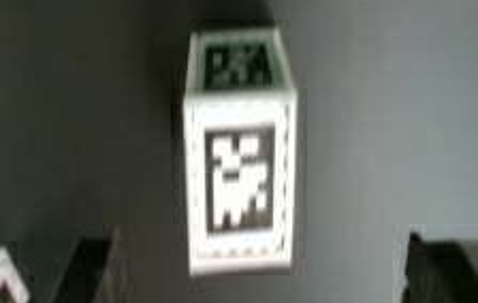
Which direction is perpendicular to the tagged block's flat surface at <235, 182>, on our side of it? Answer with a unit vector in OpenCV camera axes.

x=0.06, y=0.44, z=-0.90

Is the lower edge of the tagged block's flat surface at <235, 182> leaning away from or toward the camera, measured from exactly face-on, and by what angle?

away by 29°

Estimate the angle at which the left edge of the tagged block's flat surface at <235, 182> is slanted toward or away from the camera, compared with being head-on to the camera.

toward by 4°

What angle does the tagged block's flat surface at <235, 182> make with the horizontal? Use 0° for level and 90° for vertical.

3°

